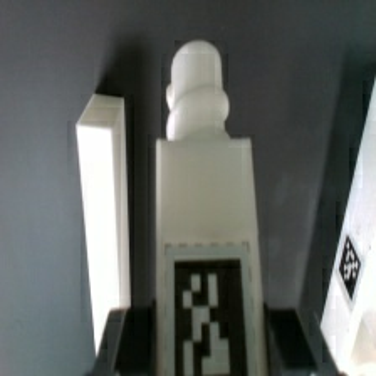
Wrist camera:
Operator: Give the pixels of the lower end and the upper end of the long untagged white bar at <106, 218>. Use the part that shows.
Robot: <113, 344> and <98, 94>
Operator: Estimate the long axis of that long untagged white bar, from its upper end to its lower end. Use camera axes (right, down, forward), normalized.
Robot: (-0.05, 0.90, 0.44)
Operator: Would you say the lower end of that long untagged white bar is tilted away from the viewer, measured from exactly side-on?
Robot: Yes.
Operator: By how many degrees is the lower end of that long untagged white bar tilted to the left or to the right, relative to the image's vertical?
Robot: Right by 3°.
